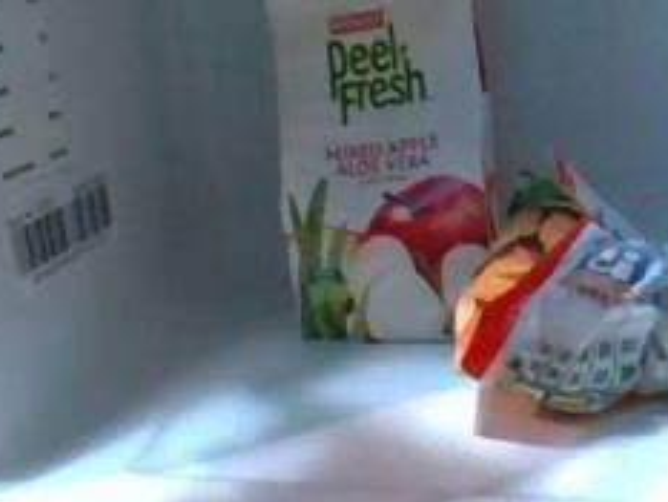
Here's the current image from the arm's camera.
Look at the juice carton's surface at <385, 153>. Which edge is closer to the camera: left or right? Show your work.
Normal (right, down, forward): (-0.21, -0.11, -0.97)
Result: Right
